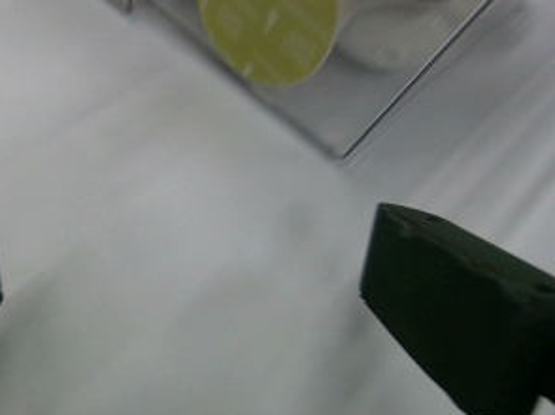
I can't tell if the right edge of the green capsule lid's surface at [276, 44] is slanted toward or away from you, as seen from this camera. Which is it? toward
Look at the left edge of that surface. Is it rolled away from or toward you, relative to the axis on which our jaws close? away
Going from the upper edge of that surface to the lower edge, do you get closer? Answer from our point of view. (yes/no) no
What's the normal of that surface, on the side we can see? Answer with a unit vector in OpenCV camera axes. x=-0.62, y=0.56, z=-0.55
